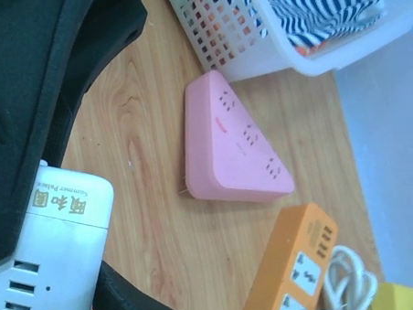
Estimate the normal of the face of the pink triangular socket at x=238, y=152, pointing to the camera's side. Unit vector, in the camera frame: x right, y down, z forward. [0.78, -0.38, -0.50]
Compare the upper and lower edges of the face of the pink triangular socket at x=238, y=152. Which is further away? the upper edge
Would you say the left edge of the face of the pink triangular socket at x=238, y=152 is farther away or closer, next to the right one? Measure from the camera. closer
